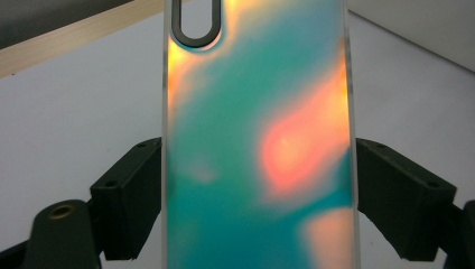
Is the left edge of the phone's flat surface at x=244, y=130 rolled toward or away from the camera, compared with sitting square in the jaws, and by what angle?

1 degree toward

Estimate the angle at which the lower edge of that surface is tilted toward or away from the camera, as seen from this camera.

5 degrees toward

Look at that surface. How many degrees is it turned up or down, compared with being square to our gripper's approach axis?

22 degrees up

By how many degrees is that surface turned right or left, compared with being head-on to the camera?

3 degrees right

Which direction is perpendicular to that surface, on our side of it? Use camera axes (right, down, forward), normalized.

(0.03, -0.07, -1.00)

